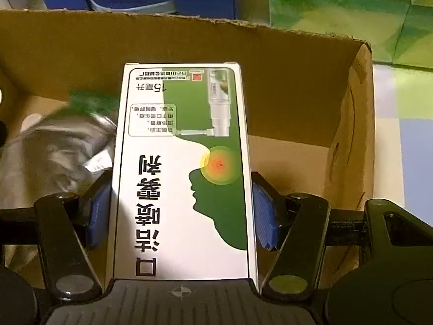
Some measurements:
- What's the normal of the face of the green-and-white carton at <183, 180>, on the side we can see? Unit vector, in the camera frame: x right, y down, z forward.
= [0.07, -0.41, -0.91]
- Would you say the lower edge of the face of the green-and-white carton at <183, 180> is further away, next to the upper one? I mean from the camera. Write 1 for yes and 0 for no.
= 0
